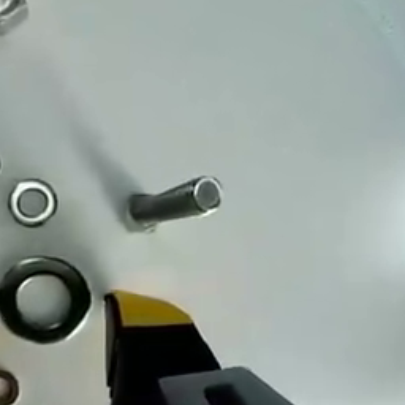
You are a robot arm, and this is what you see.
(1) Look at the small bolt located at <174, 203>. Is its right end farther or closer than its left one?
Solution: Closer.
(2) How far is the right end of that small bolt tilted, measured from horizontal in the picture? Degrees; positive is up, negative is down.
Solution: 14
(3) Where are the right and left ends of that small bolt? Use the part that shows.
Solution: <221, 191> and <127, 215>
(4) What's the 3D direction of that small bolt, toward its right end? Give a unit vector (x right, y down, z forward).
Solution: [0.47, -0.10, -0.88]
